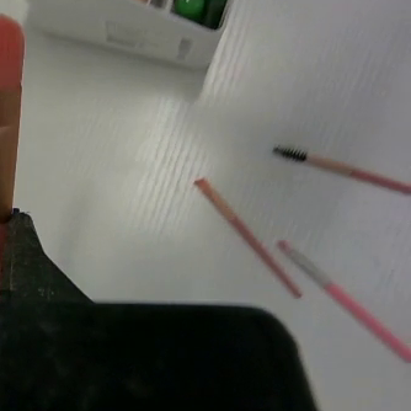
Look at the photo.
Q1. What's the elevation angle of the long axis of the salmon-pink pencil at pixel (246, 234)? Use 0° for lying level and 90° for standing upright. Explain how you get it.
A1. Ends: upper (198, 178); lower (300, 296)
Axis, lower to upper (right, down, forward): [-0.62, -0.78, -0.01]
Up: [0.11, -0.07, -0.99]
Result: 0°

